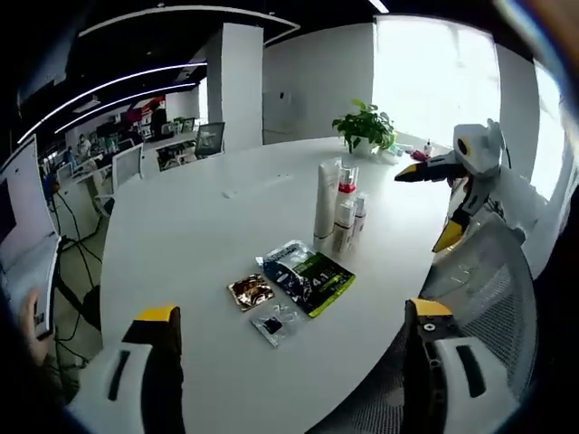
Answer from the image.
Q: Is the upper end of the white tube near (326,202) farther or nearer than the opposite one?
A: Nearer.
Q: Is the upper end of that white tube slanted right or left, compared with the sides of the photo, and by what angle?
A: Right by 6°.
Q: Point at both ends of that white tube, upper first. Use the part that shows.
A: (330,156) and (320,248)
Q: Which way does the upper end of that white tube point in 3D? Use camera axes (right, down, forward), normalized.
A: x=0.01, y=-0.86, z=-0.52
